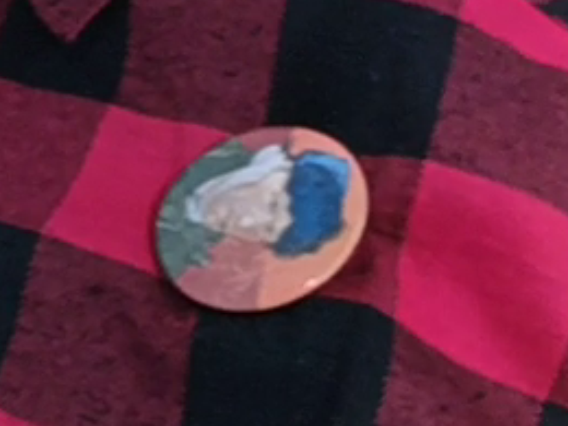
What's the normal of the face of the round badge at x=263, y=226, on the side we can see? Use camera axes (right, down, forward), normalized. [-0.22, -0.53, -0.82]
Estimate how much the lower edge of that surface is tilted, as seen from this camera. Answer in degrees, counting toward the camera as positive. 32
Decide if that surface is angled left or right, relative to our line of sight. left
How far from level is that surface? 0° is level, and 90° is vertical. 21 degrees
